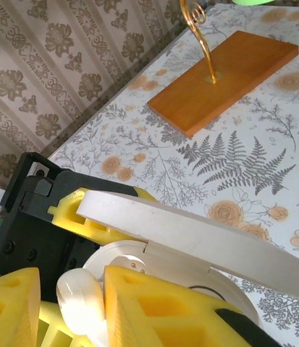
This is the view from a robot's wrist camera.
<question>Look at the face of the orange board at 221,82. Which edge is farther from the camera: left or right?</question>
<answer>the left edge</answer>
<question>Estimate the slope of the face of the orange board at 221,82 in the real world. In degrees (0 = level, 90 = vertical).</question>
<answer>2 deg</answer>
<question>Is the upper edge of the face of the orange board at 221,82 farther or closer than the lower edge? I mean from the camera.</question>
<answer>farther</answer>
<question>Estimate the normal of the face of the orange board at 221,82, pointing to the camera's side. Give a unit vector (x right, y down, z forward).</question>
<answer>(-0.31, -0.52, -0.80)</answer>
